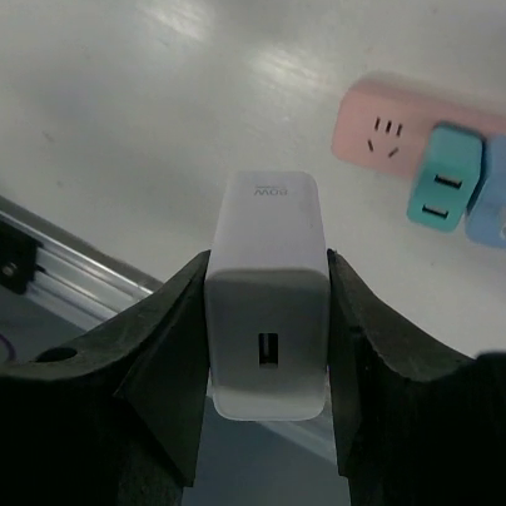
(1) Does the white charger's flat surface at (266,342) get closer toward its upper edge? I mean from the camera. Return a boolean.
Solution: true
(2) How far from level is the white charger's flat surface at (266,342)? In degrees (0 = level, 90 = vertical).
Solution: 20°
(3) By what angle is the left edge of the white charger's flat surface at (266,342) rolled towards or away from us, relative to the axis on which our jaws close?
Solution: towards by 3°
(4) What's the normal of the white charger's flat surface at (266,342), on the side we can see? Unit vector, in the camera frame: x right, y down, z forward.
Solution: x=-0.02, y=0.50, z=-0.87
